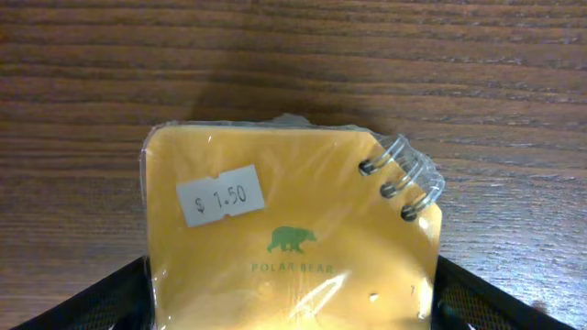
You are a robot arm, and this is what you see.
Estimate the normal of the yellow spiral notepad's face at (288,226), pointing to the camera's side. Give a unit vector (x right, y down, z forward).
x=0.03, y=0.11, z=-0.99
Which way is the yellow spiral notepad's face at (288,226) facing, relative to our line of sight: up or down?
down
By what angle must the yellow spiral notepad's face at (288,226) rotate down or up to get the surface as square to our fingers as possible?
turn it down by 20 deg
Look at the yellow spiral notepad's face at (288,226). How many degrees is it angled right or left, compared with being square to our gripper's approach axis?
right by 2 deg
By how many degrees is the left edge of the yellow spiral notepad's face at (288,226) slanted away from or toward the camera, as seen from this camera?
toward the camera by 1 deg
